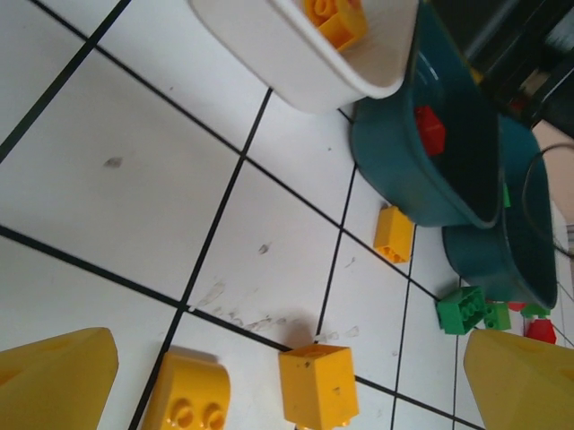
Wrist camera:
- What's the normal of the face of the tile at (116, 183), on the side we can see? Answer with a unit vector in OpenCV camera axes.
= (0.65, -0.19, -0.73)
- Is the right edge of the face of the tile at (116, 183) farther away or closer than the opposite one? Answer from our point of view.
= farther away
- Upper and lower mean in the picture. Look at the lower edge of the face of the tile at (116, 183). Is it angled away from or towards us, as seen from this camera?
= towards
